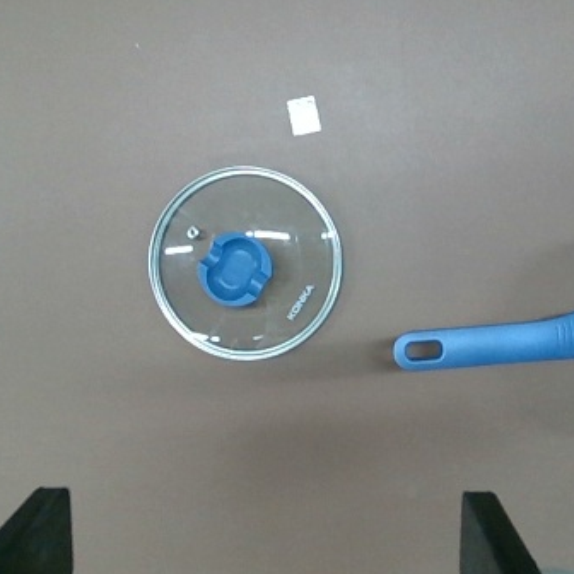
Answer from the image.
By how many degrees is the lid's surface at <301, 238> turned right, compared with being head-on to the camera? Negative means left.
-4

